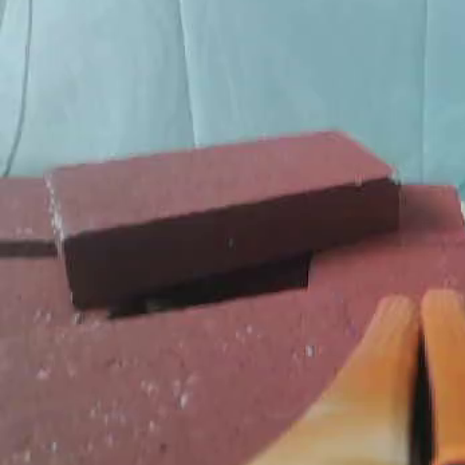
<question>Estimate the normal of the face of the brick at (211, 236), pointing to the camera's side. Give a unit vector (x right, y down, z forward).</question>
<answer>(0.30, 0.42, -0.85)</answer>
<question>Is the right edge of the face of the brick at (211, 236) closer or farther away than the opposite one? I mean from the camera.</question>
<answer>farther away</answer>
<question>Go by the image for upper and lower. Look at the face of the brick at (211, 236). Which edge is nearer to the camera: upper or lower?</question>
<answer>upper</answer>
